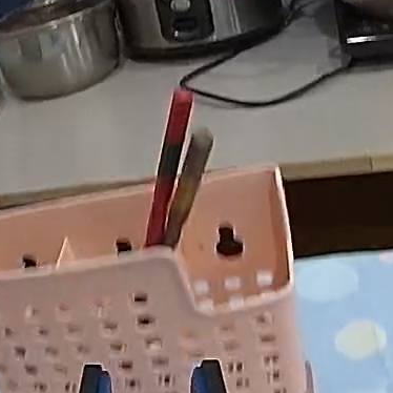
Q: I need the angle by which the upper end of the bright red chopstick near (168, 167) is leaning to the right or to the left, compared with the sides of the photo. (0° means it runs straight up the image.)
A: Right by 12 degrees.
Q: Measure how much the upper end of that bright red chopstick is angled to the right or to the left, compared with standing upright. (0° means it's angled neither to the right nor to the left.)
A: Right by 22 degrees.
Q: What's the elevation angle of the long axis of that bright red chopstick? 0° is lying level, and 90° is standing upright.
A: 65 degrees.
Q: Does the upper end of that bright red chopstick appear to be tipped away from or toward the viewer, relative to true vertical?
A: Toward.
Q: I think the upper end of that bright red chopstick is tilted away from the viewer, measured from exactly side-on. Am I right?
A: No.
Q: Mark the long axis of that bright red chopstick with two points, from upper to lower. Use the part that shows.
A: (184, 88) and (151, 247)
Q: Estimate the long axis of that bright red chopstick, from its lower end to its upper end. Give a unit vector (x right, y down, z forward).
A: [0.20, -0.77, -0.61]
